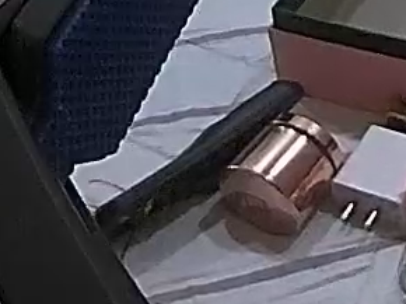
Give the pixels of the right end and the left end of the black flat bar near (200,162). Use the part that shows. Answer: (296,83) and (105,238)
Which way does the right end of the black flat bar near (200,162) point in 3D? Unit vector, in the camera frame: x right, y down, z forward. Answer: x=0.73, y=-0.64, z=0.26
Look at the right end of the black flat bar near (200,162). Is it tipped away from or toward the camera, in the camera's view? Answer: Away from the camera
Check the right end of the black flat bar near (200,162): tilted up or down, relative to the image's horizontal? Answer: Up
